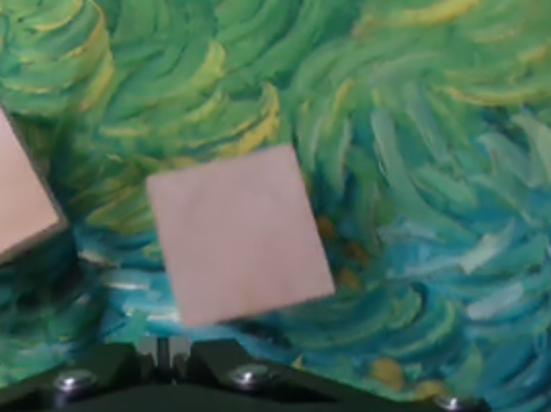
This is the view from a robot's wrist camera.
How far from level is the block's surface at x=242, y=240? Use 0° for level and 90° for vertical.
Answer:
1°
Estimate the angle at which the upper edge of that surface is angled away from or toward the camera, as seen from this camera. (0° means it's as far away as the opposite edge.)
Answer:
2° away
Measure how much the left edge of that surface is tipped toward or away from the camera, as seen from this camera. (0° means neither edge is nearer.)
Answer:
6° toward
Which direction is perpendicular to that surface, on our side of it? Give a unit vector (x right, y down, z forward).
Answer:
[0.13, -0.07, -0.99]
